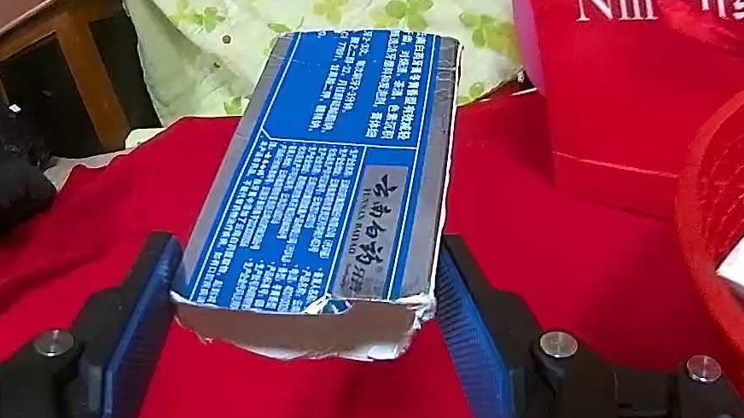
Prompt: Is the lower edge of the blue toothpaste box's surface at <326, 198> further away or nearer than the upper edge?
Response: nearer

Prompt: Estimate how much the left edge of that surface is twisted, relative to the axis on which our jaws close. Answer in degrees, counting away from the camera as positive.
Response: 8

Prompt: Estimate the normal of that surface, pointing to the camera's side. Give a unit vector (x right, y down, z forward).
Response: x=-0.03, y=-0.52, z=-0.85

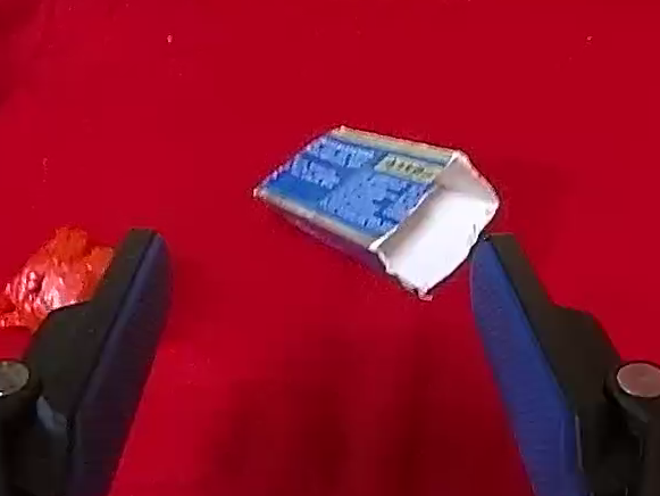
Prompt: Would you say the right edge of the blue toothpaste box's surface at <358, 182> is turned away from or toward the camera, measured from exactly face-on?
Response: toward

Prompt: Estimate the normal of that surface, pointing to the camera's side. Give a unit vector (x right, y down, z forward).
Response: x=-0.40, y=-0.73, z=-0.55

